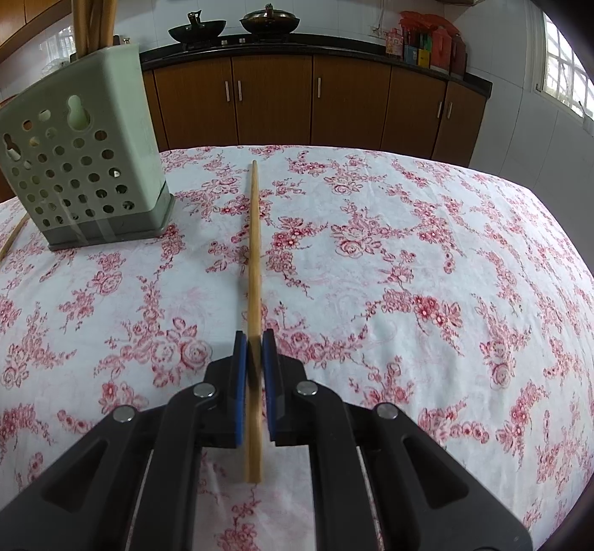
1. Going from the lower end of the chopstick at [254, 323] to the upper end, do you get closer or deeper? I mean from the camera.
deeper
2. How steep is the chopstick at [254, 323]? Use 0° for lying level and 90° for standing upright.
0 degrees
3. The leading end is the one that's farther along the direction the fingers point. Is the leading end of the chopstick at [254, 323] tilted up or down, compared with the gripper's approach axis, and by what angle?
up by 36 degrees
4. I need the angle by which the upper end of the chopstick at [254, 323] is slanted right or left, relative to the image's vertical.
0 degrees
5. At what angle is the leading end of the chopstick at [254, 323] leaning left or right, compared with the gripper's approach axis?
0 degrees
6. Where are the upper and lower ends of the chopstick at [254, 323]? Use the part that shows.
[254, 160] and [254, 483]
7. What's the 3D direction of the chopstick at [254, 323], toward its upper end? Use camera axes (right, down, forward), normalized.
[-0.10, -0.77, 0.62]
